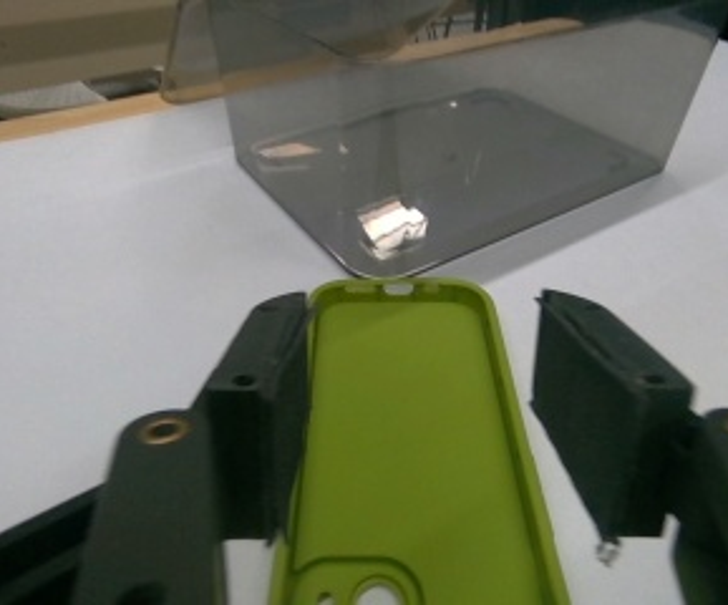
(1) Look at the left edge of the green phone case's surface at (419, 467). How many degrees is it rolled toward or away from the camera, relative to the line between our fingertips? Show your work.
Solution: Normal (right, down, forward): x=0.00, y=-0.74, z=-0.67
Line between the fingertips: x=1.00, y=0.00, z=-0.01
Result: 0 degrees
